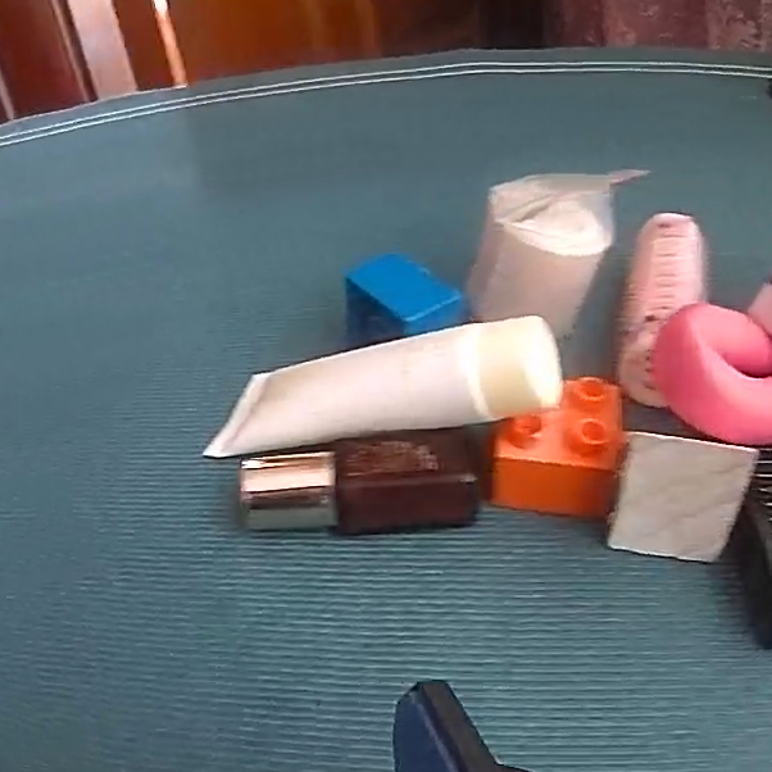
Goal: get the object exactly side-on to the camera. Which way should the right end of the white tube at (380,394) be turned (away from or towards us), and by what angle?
Turn it away from us by 31 deg.

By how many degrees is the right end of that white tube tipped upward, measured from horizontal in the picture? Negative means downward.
13

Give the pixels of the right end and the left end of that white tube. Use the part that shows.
(560,355) and (198,436)

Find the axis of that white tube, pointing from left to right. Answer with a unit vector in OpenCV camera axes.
x=0.85, y=-0.20, z=-0.48

